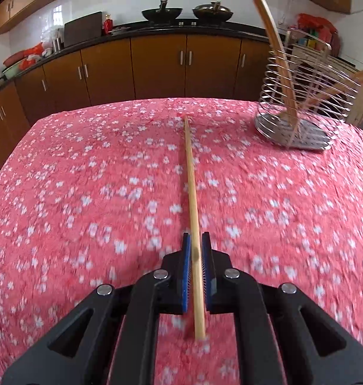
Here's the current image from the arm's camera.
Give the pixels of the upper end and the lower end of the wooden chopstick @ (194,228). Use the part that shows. (187,114) and (202,339)
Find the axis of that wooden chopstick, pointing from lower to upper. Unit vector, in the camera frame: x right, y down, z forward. (-0.01, -0.77, 0.63)
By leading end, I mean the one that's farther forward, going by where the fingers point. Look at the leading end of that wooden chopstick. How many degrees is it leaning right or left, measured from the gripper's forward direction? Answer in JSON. {"direction": "left", "degrees": 4}
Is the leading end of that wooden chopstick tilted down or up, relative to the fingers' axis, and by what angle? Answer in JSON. {"direction": "up", "degrees": 35}
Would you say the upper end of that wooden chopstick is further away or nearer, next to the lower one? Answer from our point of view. Further away.
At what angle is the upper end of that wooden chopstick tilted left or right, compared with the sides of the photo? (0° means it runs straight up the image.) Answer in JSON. {"direction": "left", "degrees": 4}
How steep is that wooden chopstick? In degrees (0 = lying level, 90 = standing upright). 2°.
